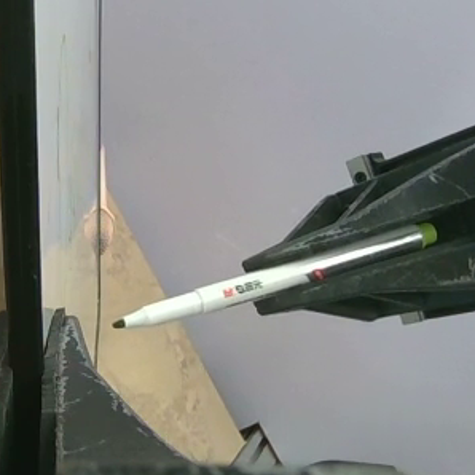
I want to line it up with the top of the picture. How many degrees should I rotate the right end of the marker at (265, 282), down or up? Turn it 16 deg down.
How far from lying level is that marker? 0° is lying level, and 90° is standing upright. 57 deg.
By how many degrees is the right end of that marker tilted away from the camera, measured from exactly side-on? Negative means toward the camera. 21
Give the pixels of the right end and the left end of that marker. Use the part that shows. (437, 233) and (114, 326)
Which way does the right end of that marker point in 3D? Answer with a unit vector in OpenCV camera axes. (0.91, -0.26, 0.32)
